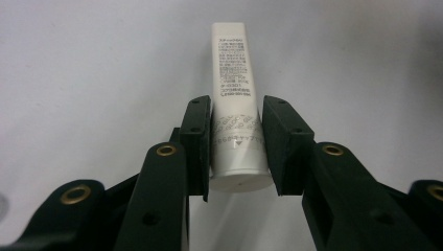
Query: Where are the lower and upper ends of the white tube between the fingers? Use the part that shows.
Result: [243, 191] and [228, 21]
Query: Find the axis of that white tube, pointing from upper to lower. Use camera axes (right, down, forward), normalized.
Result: [0.05, 0.89, -0.46]
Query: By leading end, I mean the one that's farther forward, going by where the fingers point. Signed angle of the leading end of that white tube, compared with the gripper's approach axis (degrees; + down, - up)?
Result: -45
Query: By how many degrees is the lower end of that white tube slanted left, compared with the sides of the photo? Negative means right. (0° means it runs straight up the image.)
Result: -5
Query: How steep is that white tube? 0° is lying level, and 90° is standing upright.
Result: 3 degrees.
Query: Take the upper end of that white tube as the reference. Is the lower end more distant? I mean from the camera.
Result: No.
